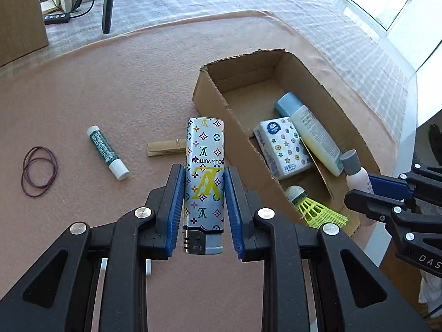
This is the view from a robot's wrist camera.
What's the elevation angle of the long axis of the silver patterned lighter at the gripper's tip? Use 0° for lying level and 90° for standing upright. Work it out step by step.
Ends: upper (x=207, y=117); lower (x=201, y=254)
Axis, lower to upper (right, down, forward): (0.02, -0.98, 0.19)
Up: (0.29, -0.36, -0.89)
Result: 11°

